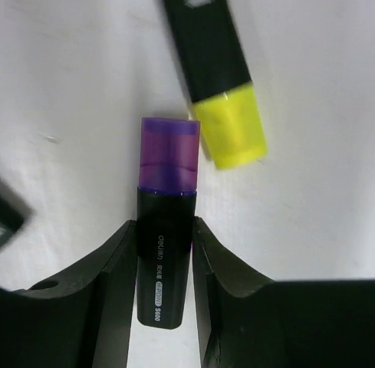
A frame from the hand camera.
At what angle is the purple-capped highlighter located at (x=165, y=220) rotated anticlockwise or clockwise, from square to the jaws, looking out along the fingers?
clockwise by 5 degrees

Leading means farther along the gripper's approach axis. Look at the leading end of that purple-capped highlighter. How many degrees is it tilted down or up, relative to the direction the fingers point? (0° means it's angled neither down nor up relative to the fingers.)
up by 53 degrees

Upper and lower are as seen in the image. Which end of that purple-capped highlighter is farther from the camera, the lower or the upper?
the lower end

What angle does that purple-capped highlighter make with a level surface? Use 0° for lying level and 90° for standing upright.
3 degrees

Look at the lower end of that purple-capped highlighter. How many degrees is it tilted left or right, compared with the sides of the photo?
left by 3 degrees

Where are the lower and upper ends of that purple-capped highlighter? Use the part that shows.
(x=159, y=328) and (x=171, y=119)

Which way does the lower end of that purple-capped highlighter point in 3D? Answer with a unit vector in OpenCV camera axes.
x=-0.07, y=0.97, z=0.22

